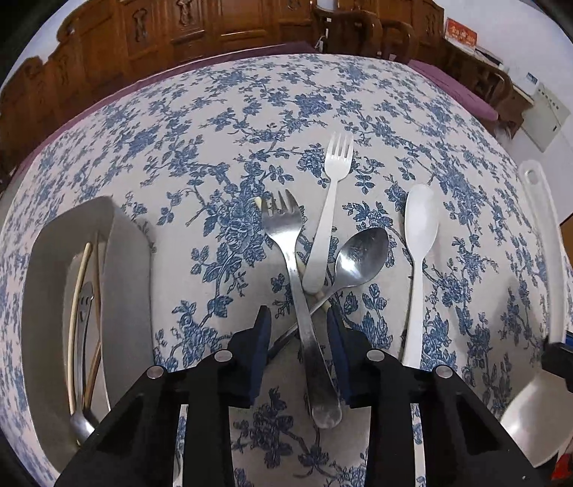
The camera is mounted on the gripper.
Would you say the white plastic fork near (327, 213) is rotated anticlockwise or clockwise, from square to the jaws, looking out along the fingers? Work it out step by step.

Ends: upper (342, 132); lower (311, 294)
Axis, lower to upper (right, down, forward): [0.25, -0.84, 0.48]
Fingers: [0.04, -0.22, 0.98]
Result: Clockwise.

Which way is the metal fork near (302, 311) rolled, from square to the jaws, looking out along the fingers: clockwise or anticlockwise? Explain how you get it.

Ends: upper (276, 192); lower (330, 428)
Axis, lower to upper (right, down, forward): [-0.19, -0.87, 0.45]
Fingers: [0.04, -0.22, 0.98]
Result: Anticlockwise.

